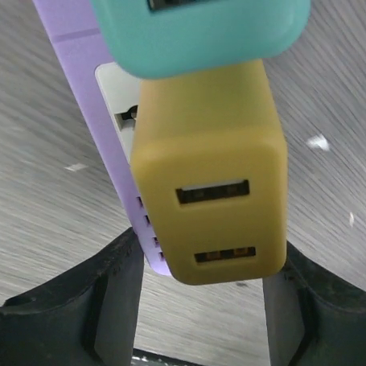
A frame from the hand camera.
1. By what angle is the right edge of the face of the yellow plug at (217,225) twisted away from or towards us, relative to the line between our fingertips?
Away by 2 degrees
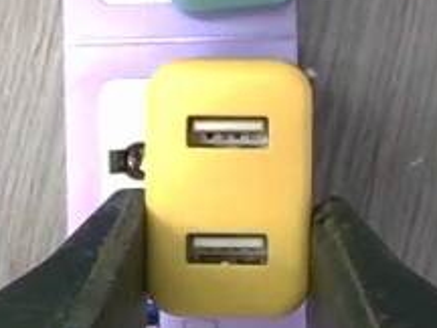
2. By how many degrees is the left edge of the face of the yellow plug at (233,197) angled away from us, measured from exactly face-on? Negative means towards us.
2
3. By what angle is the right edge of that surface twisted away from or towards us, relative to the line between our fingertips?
Towards by 2 degrees
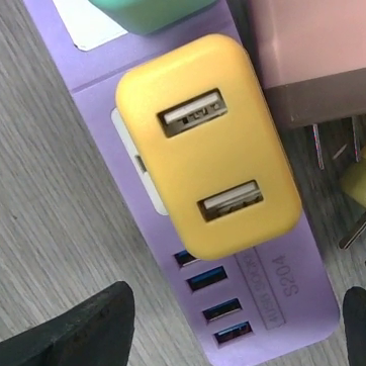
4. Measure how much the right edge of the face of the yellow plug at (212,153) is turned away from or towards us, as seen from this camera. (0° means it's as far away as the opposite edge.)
Towards by 2 degrees
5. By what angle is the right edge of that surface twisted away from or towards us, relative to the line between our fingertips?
Away by 2 degrees
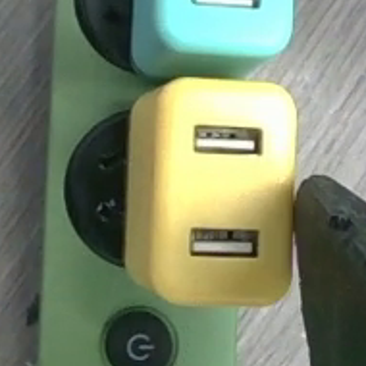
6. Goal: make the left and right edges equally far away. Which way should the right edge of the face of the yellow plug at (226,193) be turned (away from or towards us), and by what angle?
Turn it towards us by 13 degrees
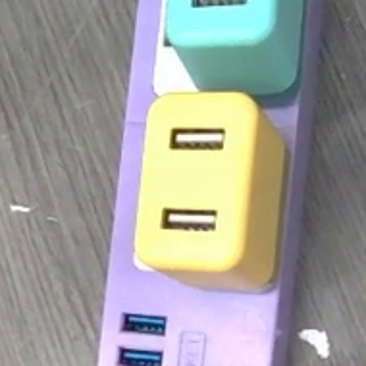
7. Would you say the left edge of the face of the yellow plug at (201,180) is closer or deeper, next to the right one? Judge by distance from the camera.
Deeper
